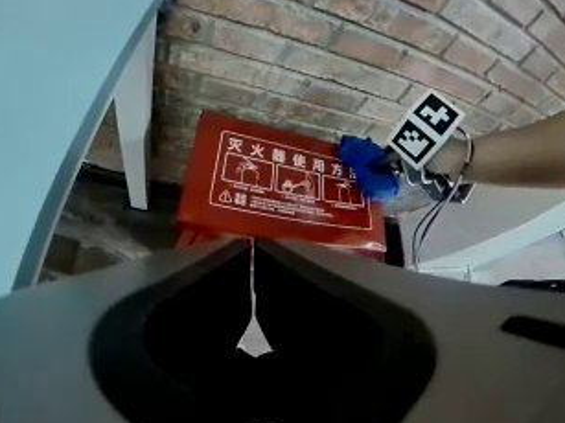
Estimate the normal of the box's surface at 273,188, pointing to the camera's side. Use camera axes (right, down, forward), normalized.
[0.39, -0.22, -0.90]
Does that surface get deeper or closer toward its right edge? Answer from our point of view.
Deeper.
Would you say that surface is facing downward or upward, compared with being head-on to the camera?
Up.
